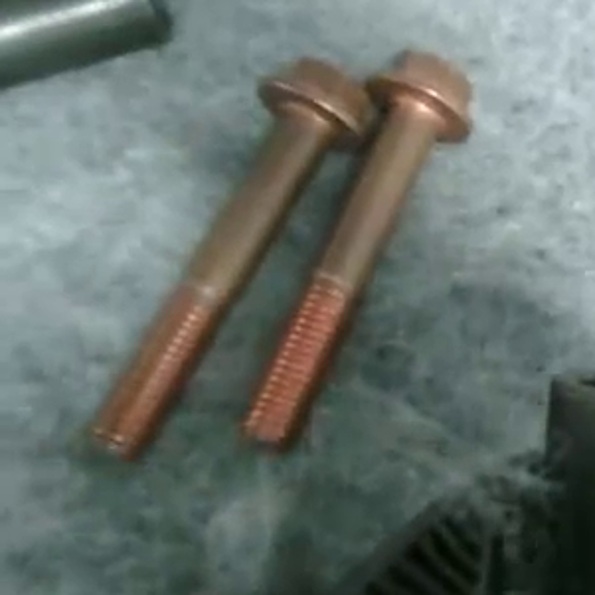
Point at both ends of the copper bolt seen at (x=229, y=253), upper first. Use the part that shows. (x=339, y=70) and (x=110, y=451)
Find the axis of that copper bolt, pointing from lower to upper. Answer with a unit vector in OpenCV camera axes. (0.46, -0.87, 0.16)
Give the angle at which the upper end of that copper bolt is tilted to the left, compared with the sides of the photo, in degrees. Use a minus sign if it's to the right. -31
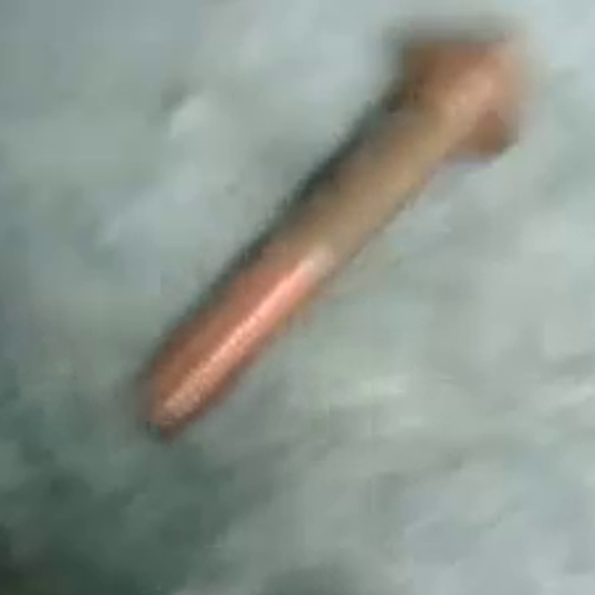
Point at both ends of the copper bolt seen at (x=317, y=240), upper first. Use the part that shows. (x=508, y=39) and (x=147, y=418)
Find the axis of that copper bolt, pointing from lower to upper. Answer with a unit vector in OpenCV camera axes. (0.63, -0.64, 0.45)
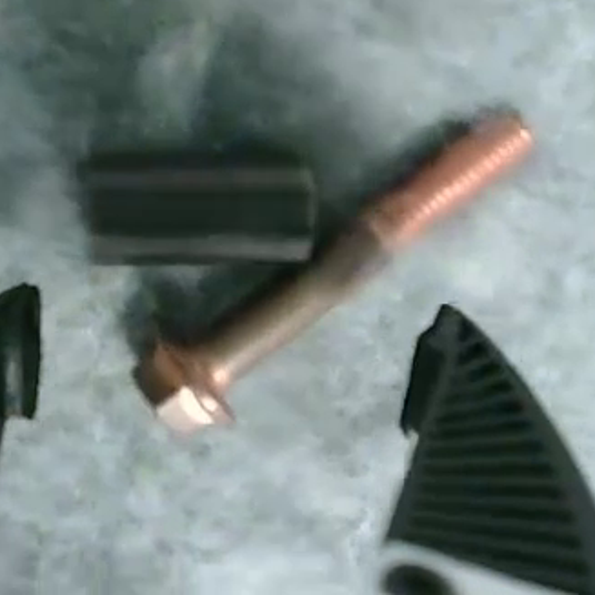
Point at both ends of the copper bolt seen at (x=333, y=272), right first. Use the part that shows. (x=521, y=119) and (x=158, y=415)
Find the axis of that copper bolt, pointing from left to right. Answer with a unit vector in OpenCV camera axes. (0.77, -0.64, 0.03)
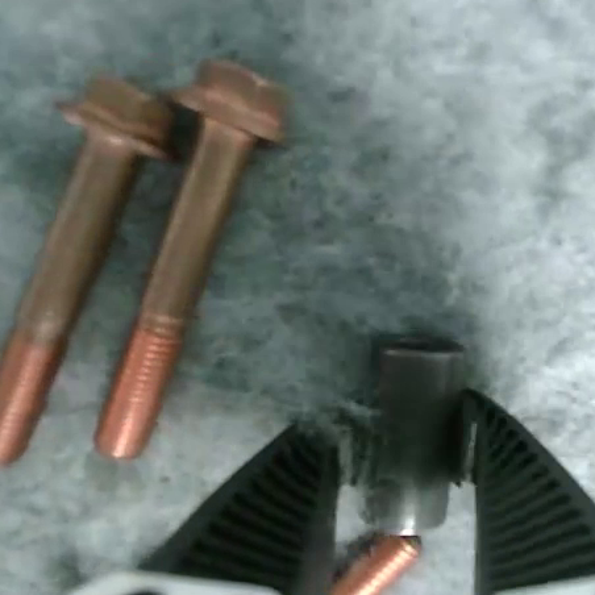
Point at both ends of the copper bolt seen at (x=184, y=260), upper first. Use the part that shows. (x=251, y=72) and (x=113, y=456)
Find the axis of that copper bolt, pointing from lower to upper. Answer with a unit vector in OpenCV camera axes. (0.35, -0.90, -0.26)
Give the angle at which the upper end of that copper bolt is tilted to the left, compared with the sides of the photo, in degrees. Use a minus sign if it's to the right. -20
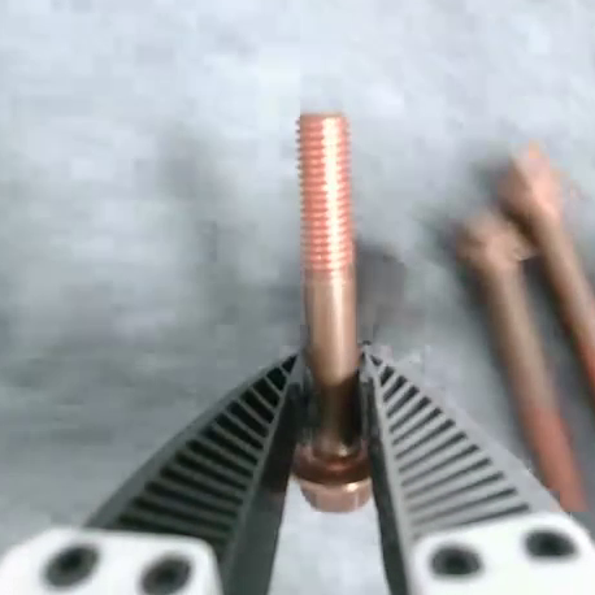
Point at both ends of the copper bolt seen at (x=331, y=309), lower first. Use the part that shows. (x=336, y=511) and (x=326, y=114)
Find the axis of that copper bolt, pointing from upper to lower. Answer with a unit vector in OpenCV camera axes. (0.04, 0.98, 0.19)
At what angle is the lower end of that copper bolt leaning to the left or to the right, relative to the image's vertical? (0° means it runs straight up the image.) 2° right
